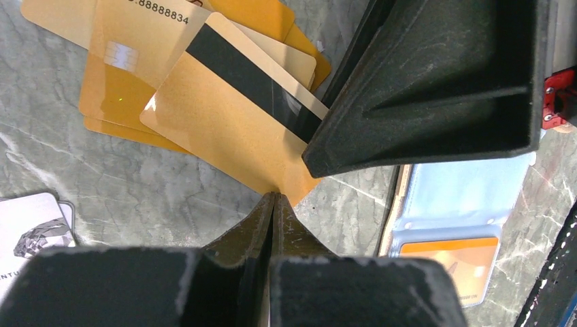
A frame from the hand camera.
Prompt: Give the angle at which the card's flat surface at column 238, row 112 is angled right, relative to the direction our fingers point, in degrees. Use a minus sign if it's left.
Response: 14

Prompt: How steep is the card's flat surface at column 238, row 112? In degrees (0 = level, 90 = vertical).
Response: 8°.

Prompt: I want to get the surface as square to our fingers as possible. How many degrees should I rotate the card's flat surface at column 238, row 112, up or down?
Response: Turn it 26° down.

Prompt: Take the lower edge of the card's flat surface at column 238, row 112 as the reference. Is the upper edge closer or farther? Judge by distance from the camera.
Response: Closer.

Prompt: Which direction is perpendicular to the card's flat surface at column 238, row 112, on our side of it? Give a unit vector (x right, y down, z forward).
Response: x=0.21, y=0.41, z=-0.89

